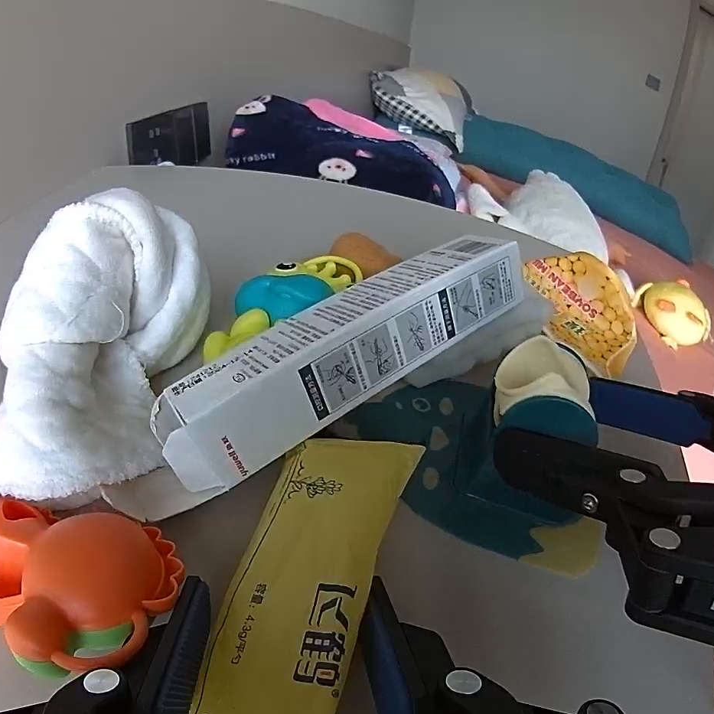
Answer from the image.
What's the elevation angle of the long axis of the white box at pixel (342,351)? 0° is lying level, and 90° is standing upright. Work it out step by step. Ends: left (169,465); right (519,248)
Axis, right to left (right, down, forward): (-0.75, 0.48, -0.46)
Up: (0.16, -0.78, -0.61)
Result: 12°
